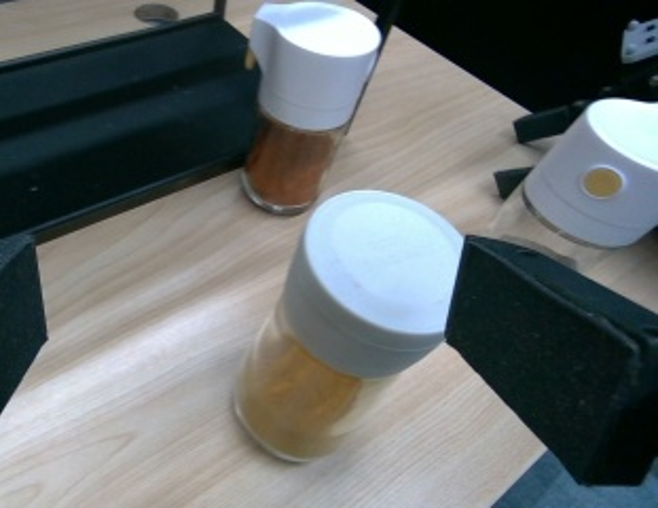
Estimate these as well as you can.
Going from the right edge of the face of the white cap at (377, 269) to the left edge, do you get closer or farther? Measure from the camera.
Closer
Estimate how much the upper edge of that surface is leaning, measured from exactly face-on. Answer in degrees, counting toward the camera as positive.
-36
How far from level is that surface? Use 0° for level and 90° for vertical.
2°
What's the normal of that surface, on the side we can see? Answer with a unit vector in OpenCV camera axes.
(0.29, -0.57, -0.77)
